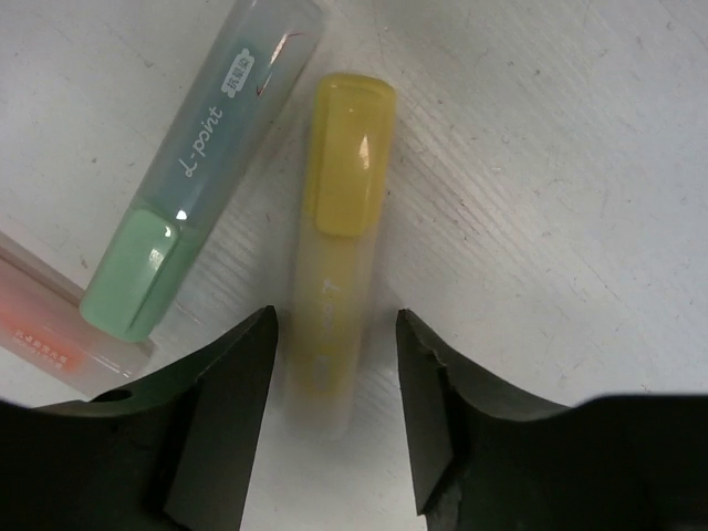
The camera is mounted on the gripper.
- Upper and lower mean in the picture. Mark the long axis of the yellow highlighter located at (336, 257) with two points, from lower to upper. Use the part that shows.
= (312, 435) and (361, 75)
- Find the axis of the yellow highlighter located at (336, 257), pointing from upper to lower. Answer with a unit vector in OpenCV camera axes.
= x=-0.14, y=0.93, z=0.34
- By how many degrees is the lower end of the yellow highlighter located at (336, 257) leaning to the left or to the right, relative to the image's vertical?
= left by 8 deg
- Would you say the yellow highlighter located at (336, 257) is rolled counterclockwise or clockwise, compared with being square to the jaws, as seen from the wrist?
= CW
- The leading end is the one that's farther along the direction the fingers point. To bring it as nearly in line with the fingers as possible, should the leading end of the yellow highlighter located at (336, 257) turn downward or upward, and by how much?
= turn it down by 60 deg
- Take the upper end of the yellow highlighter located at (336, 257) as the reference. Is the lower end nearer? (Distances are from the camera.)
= nope
